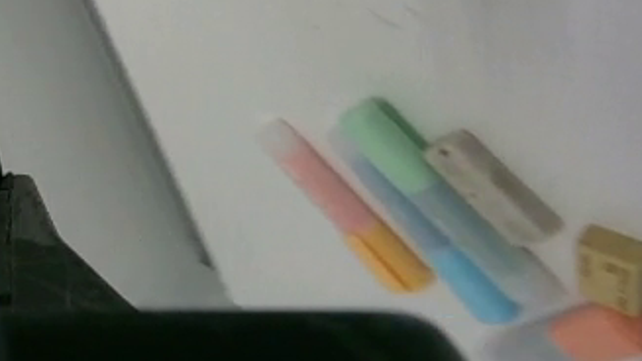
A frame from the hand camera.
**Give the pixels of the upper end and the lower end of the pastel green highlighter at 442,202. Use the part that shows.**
350,109 and 546,308

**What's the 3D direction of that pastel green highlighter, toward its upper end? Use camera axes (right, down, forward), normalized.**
(-0.66, -0.71, -0.24)

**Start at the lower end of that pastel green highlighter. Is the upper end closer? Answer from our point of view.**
yes

